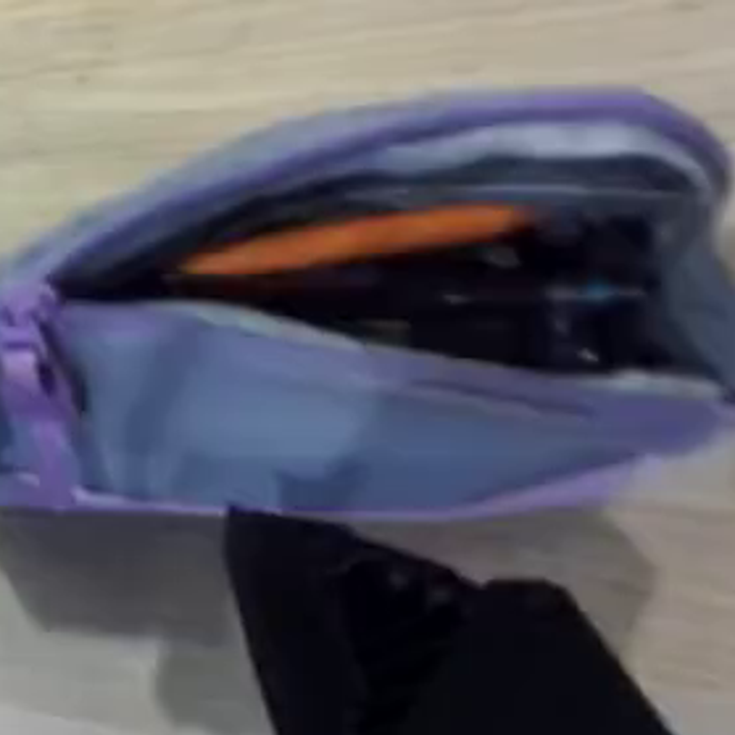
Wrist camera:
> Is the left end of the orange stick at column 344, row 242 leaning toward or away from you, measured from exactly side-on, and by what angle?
20 degrees toward
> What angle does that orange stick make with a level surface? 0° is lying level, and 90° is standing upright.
24 degrees
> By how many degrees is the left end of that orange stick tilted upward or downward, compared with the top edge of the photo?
9 degrees down
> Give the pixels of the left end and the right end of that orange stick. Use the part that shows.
column 179, row 267 and column 530, row 214
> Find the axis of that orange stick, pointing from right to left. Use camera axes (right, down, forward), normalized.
x=-0.93, y=0.13, z=-0.35
